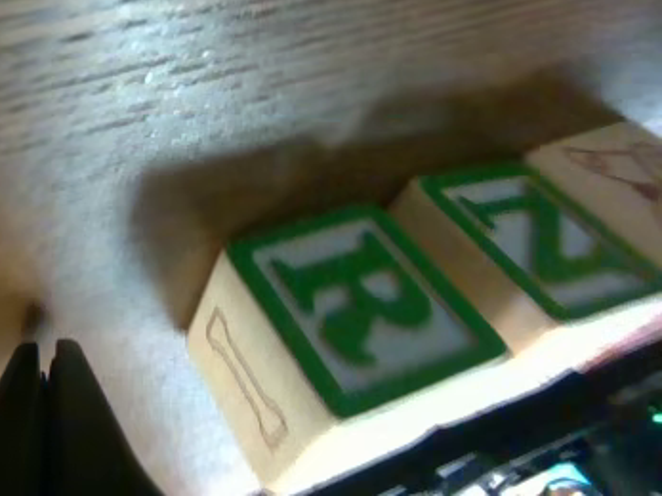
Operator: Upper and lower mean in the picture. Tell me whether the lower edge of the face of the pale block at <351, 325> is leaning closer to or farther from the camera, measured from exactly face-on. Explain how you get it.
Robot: Normal (right, down, forward): x=0.35, y=-0.55, z=-0.76
Result: Closer.
